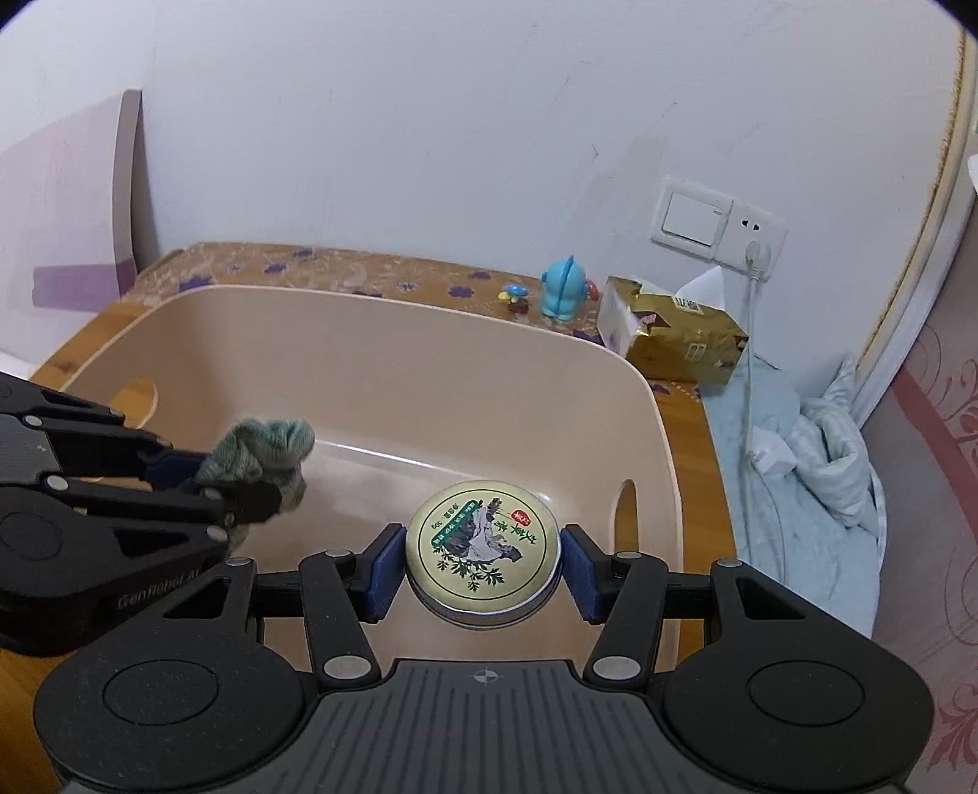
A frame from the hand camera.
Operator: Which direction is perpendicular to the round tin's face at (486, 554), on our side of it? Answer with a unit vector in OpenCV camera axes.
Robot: (0.02, -0.61, -0.79)
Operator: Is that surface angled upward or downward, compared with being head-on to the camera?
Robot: Upward.
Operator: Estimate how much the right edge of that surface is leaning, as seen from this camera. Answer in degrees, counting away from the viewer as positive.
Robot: 1
